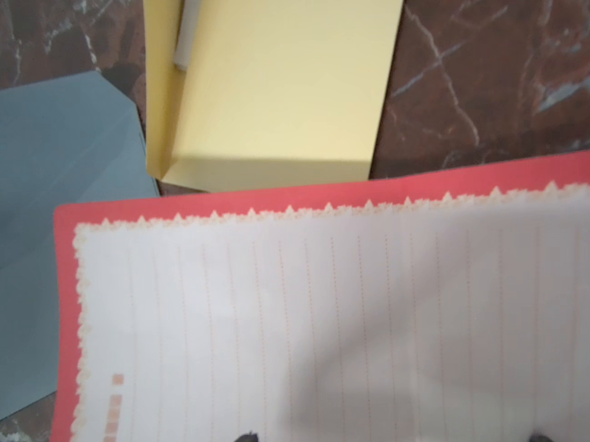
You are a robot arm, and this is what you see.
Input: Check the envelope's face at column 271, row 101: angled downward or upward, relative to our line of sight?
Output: up
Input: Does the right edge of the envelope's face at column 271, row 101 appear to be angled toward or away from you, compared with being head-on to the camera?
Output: toward
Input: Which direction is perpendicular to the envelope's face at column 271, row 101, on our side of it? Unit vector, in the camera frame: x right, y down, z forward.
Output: [-0.59, -0.12, -0.80]
